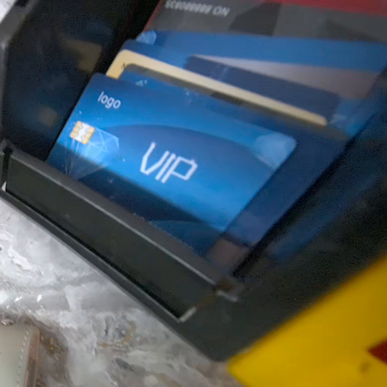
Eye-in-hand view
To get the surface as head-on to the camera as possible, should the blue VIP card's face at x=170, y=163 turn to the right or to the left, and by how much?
Turn it 5° right
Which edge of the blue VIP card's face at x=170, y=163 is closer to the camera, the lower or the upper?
Lower
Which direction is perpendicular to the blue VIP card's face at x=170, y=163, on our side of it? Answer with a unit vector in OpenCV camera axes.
x=-0.02, y=-0.16, z=-0.99
